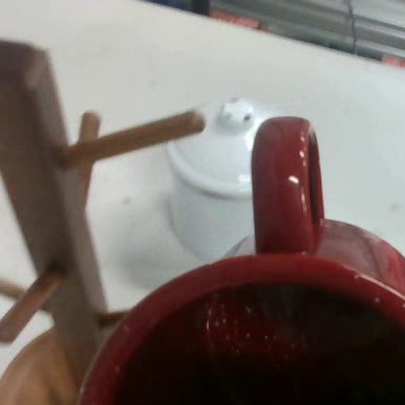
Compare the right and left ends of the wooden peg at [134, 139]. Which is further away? The left end
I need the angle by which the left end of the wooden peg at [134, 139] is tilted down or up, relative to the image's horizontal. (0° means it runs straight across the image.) Down by 16°
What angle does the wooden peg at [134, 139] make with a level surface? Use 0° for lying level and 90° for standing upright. 34°
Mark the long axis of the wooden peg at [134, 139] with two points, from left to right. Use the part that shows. [59, 160] and [203, 118]
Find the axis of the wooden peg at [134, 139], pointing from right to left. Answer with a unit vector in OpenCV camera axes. x=-0.83, y=0.21, z=0.52
